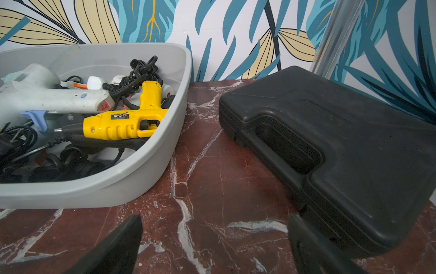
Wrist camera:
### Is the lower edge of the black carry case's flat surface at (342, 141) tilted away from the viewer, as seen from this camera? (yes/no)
No.

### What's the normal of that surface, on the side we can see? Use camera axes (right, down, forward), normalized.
x=-0.03, y=-0.68, z=-0.73

